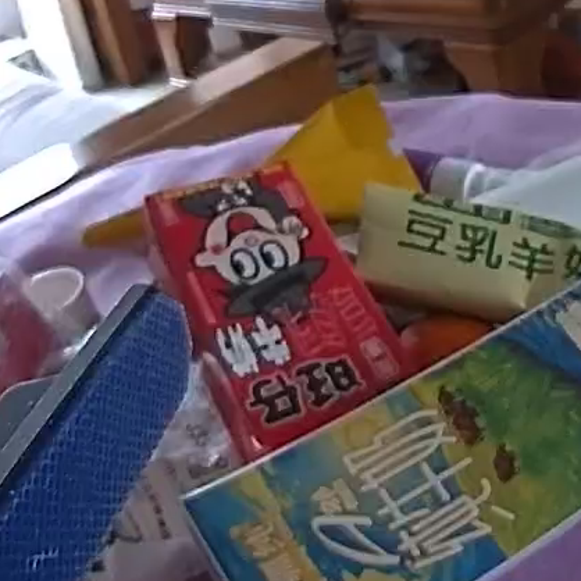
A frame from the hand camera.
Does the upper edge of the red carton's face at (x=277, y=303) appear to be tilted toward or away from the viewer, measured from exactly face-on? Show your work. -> Normal (right, down, forward): (0.10, -0.54, -0.83)
Result: away
